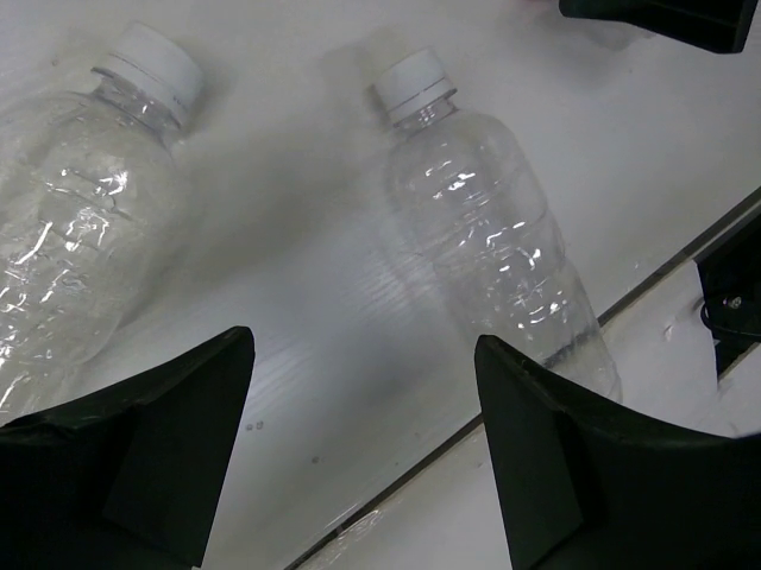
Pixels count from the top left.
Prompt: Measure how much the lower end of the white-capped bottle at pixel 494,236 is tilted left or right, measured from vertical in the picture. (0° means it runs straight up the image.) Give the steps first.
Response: Ends: lower 602,406; upper 387,70
Result: 33 deg right

